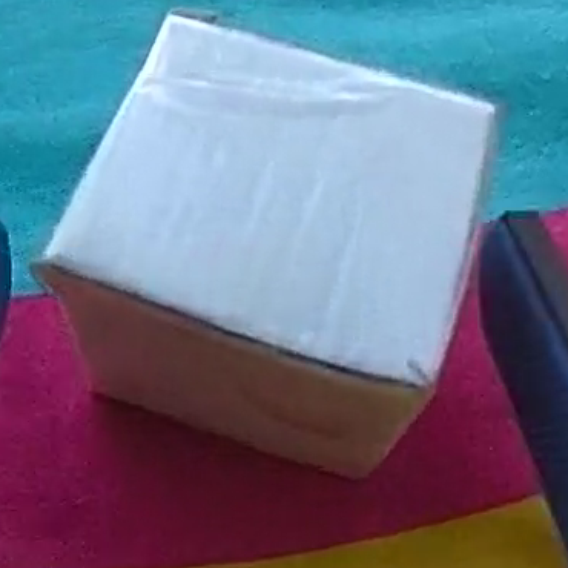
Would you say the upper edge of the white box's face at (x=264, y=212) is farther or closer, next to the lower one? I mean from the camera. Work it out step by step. Normal (right, down, forward): [0.06, -0.35, -0.93]
Result: Farther
